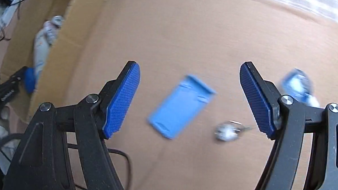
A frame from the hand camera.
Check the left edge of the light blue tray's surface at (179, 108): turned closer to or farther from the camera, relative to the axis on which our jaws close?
Farther from the camera.
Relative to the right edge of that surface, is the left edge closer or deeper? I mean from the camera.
Deeper.
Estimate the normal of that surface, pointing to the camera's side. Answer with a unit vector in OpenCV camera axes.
(-0.25, -0.08, -0.97)
